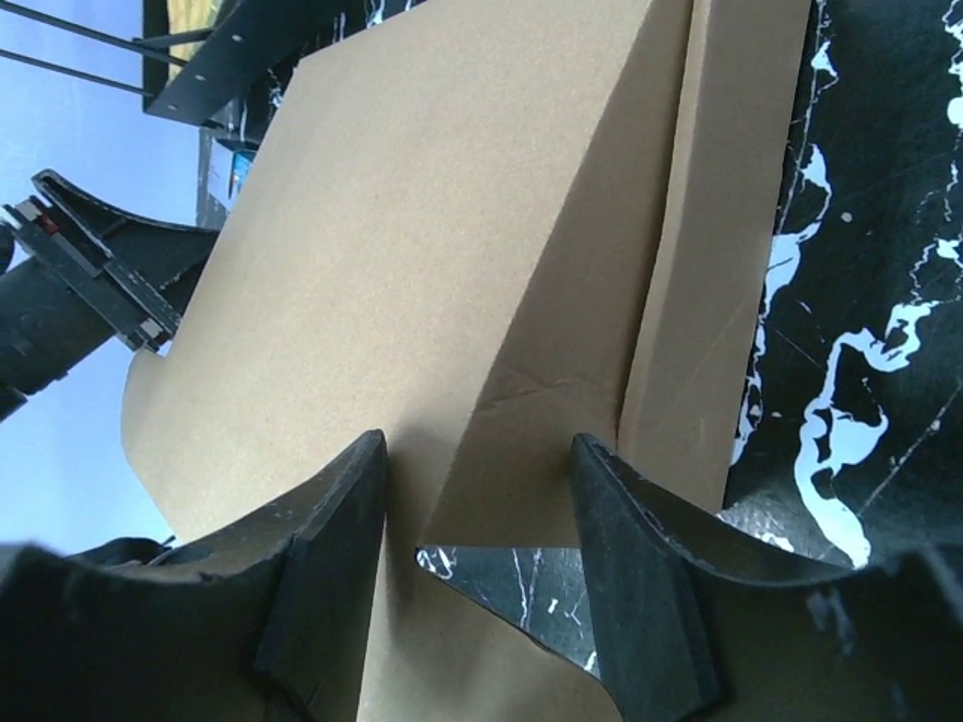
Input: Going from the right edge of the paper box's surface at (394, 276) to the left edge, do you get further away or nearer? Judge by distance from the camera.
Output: Further away
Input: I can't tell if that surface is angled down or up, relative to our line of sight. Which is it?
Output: Up
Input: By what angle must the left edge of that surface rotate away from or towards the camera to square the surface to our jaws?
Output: Turn it towards the camera by 42 degrees
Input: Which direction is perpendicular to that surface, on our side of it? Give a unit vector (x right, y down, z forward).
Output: (-0.68, -0.32, -0.66)
